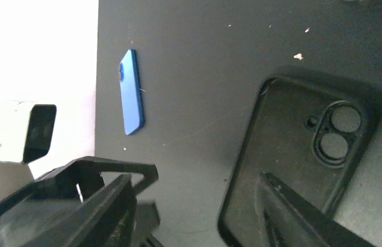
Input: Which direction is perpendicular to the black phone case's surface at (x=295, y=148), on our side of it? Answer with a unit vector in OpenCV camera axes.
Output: (-0.82, 0.02, -0.58)
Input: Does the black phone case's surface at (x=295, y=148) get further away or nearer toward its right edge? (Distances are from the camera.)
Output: nearer
